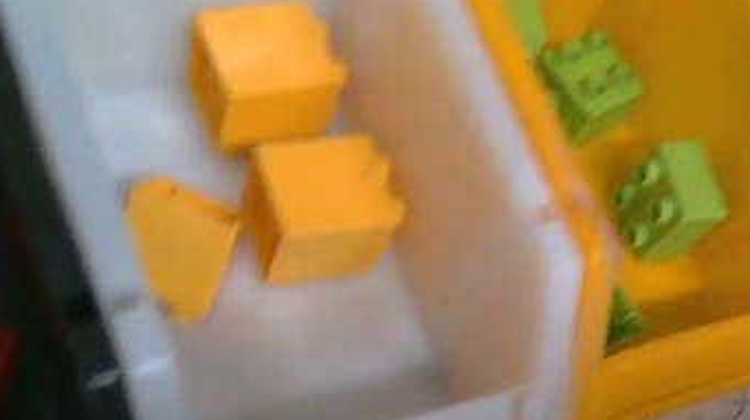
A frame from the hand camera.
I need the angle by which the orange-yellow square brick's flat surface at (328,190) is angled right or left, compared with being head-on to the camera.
18° right.

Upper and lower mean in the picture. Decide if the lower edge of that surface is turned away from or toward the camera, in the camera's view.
Toward.

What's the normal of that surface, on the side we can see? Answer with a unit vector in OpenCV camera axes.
(0.31, -0.48, -0.82)

